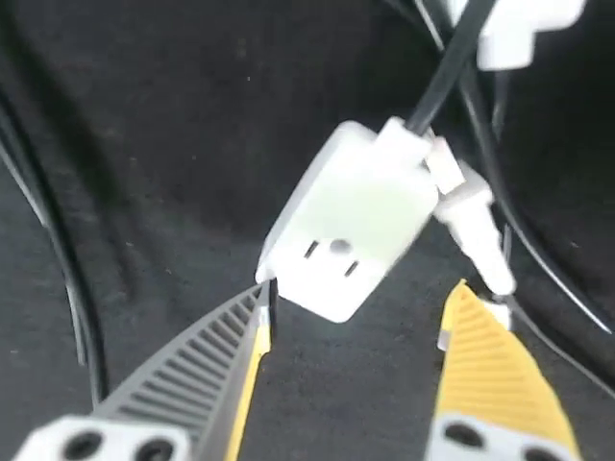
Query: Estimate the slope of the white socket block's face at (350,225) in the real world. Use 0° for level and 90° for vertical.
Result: 4 degrees
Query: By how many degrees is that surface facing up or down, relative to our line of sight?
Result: down by 25 degrees
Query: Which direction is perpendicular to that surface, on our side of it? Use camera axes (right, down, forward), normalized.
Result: (-0.03, 0.43, -0.90)
